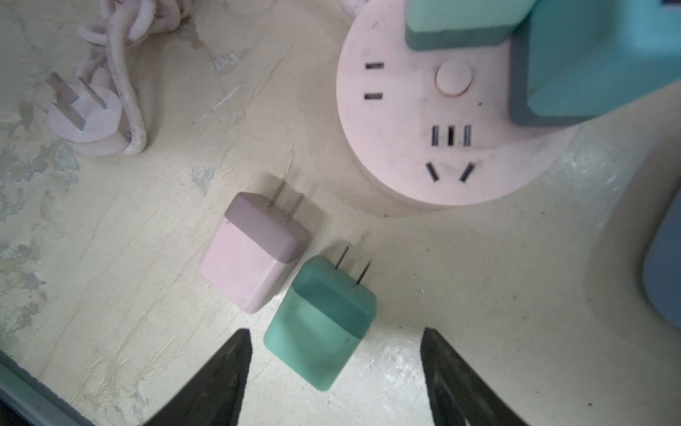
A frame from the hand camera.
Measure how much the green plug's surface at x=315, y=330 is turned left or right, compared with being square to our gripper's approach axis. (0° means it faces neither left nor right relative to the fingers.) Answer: 12 degrees left
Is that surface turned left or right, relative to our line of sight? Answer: left
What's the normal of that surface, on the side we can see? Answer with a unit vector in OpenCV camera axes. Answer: (-0.16, 0.03, -0.99)
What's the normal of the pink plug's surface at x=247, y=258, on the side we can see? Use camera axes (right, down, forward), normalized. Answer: (-0.17, 0.03, -0.99)
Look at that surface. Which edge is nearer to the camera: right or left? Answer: the right edge
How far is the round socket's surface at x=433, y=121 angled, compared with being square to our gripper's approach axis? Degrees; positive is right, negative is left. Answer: -12
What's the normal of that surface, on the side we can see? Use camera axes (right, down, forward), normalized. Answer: (-0.15, 0.00, -0.99)
